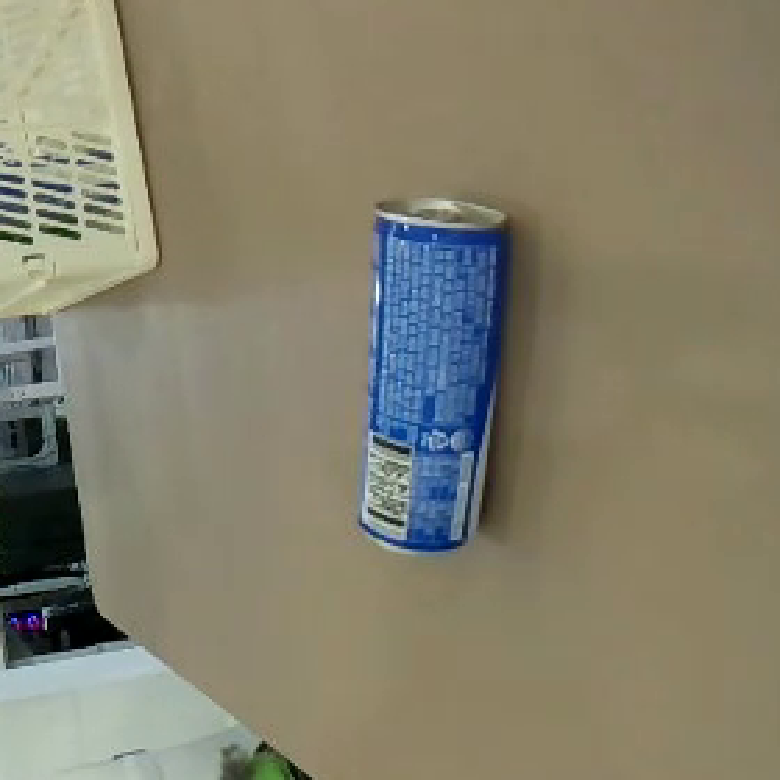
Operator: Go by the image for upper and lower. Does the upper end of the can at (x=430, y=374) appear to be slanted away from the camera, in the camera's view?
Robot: Nope
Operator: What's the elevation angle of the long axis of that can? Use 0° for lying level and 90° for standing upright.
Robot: 2°
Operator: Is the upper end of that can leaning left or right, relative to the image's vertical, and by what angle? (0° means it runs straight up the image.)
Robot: 6° right
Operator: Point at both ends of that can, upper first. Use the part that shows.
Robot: (x=443, y=198) and (x=408, y=550)
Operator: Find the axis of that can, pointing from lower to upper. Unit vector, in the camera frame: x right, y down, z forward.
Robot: (0.10, -0.95, -0.31)
